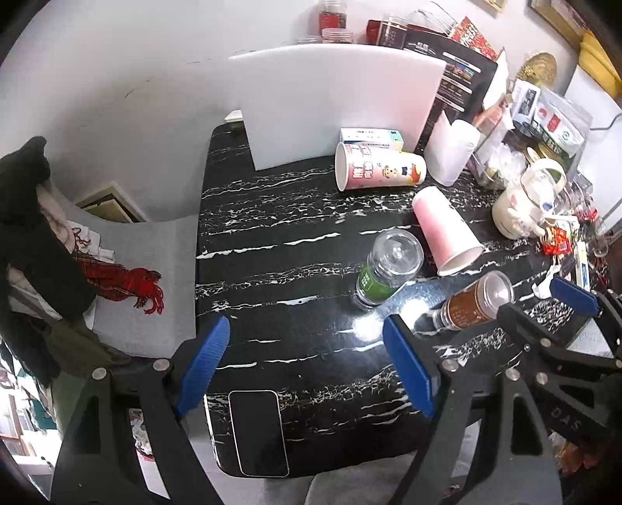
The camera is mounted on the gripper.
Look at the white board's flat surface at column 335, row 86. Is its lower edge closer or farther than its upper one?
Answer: farther
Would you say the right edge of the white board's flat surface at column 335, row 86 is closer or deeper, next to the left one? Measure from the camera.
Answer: deeper
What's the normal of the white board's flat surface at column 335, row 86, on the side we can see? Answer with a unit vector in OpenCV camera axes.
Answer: (0.10, 0.94, -0.34)
